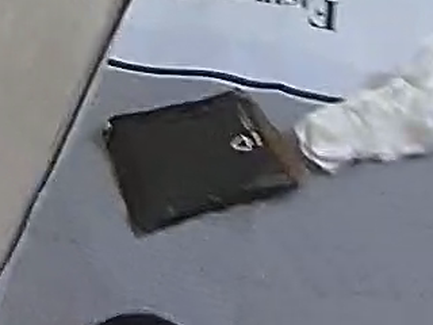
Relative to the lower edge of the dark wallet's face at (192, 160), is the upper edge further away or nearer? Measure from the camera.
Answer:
Further away
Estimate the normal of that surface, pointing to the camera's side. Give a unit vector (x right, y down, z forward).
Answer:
[0.03, -0.51, -0.86]
